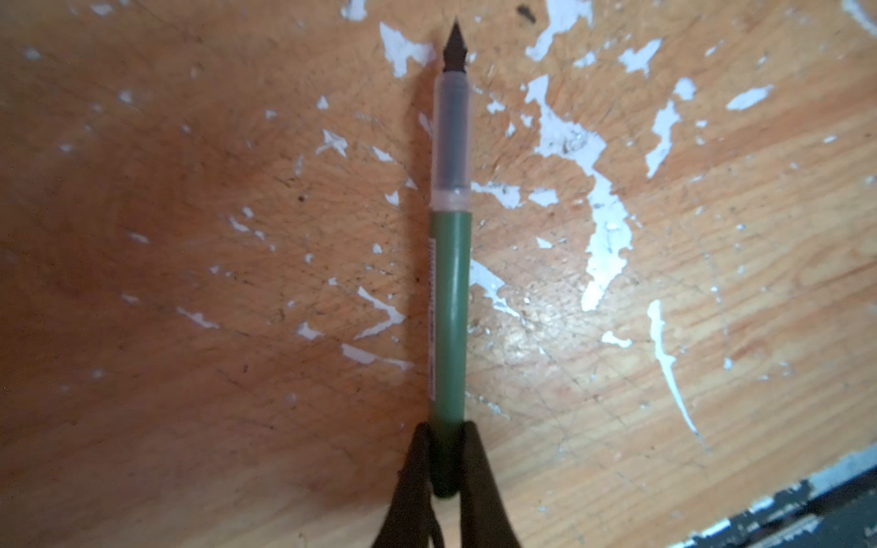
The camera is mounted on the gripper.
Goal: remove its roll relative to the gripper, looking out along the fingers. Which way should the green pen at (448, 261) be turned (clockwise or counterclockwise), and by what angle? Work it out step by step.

Ends: upper (448, 21); lower (448, 497)
Axis, lower to upper (right, down, forward): (0.00, -0.99, -0.11)
Fingers: (0.01, -0.48, 0.88)
Result: 0°.

